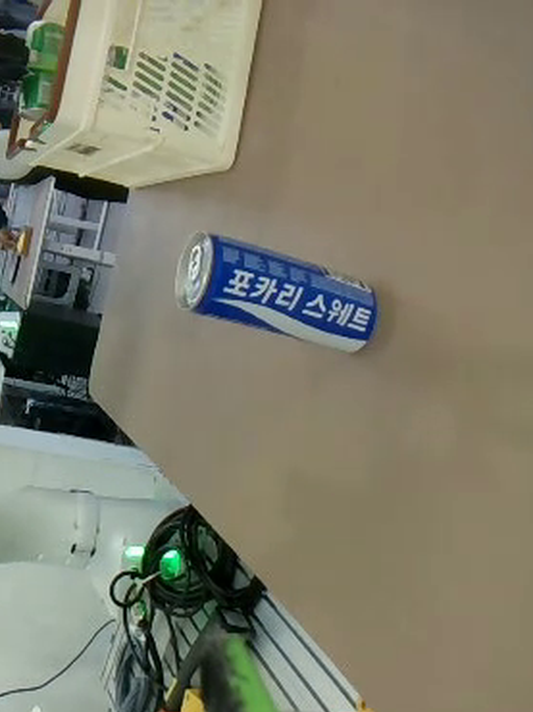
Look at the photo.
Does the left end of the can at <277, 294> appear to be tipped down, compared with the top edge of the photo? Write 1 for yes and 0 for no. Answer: 0
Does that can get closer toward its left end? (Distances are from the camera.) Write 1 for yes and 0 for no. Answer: 1
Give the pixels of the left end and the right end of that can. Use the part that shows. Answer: <179, 264> and <375, 328>
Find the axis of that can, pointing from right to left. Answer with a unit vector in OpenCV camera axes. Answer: x=-0.86, y=-0.24, z=-0.45
